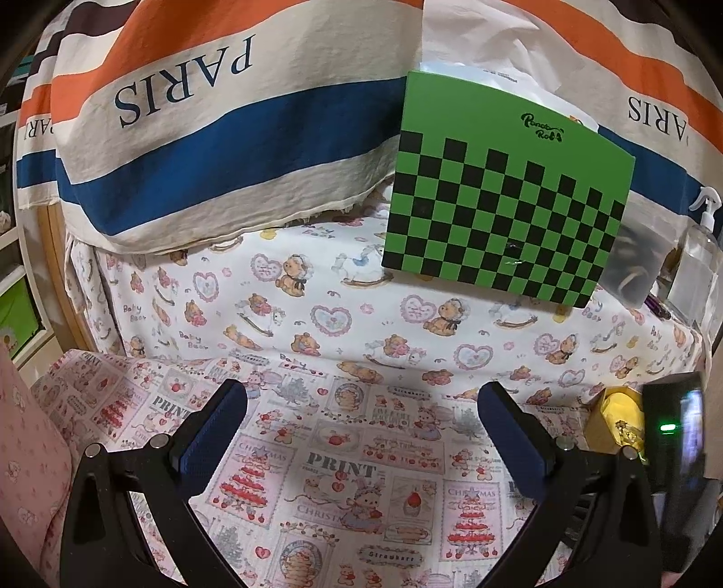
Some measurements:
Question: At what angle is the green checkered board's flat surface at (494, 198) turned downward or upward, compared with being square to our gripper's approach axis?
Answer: 18° down

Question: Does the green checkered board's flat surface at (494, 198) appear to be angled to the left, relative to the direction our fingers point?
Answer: Yes

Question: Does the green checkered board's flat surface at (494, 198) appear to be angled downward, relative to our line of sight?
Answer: Yes

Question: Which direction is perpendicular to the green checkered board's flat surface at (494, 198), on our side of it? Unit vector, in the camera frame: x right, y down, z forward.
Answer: (-0.17, 0.52, -0.84)

